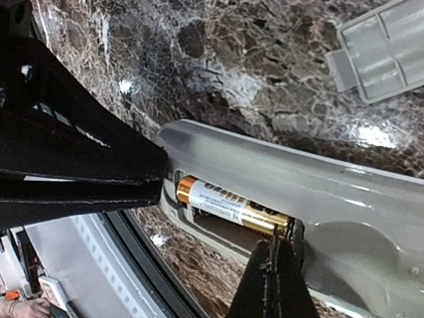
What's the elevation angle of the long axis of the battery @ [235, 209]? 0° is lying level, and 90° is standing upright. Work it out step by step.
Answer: Ends: right [294, 230]; left [177, 186]
Axis, left to right (right, down, forward): x=0.79, y=0.26, z=-0.56
Up: x=-0.70, y=0.30, z=-0.65
Result: 7°.
